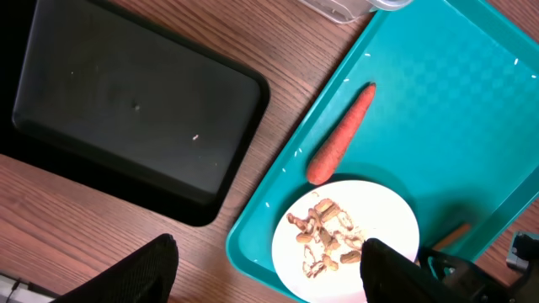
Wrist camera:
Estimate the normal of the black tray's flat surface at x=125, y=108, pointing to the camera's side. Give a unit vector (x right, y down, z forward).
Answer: [0.02, 0.26, -0.96]
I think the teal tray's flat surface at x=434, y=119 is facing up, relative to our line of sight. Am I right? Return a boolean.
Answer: false
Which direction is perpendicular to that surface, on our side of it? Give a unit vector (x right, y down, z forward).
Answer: [0.02, 0.27, -0.96]
